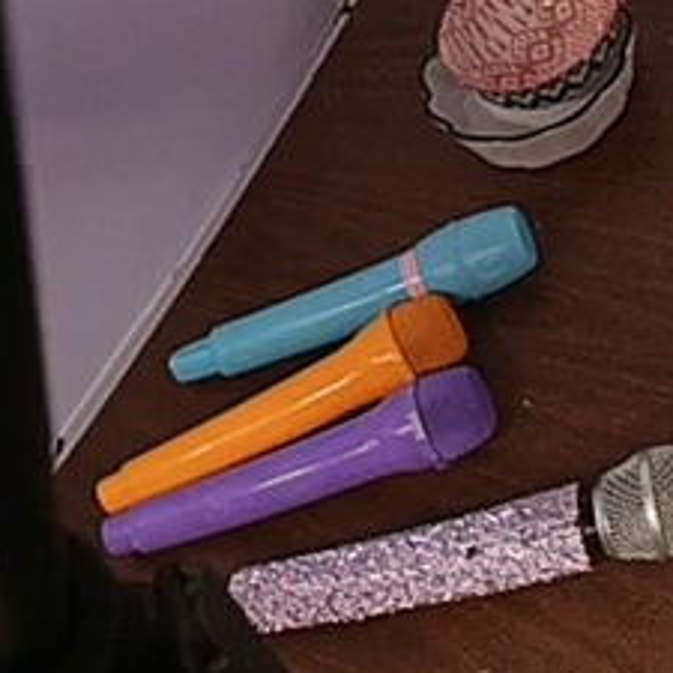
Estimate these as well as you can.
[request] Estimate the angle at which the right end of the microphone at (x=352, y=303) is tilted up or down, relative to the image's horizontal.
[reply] 22 degrees up
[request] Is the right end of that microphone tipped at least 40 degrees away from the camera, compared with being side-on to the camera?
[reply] no
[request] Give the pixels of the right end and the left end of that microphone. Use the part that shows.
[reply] (x=530, y=228) and (x=171, y=370)
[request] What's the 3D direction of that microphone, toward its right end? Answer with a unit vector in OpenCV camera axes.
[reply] x=0.87, y=-0.31, z=-0.39
